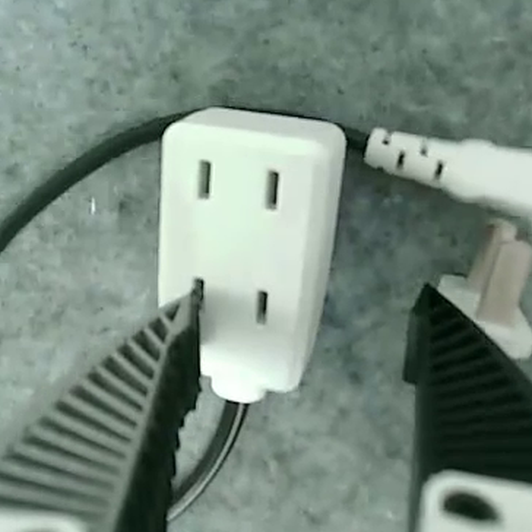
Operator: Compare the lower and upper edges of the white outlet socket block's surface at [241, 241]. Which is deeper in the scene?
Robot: lower
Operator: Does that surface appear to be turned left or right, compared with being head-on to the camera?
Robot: left
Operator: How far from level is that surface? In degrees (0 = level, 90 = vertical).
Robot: 14 degrees
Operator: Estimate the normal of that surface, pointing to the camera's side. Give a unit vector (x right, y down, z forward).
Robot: [-0.28, 0.31, -0.91]
